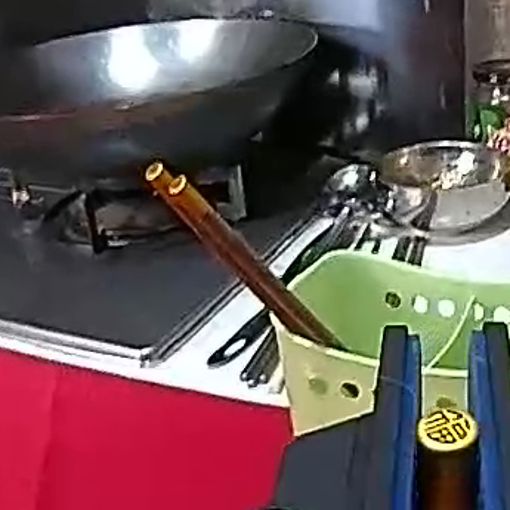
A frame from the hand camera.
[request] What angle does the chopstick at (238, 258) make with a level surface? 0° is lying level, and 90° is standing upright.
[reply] 56 degrees
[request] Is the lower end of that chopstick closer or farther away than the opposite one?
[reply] farther away
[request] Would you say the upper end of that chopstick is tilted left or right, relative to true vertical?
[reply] left
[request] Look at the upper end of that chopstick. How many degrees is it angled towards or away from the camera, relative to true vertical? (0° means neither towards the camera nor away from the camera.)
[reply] 22 degrees towards the camera
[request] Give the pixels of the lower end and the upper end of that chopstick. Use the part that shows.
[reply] (329, 351) and (149, 163)
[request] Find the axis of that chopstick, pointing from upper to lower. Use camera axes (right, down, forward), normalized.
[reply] (0.52, 0.55, 0.65)
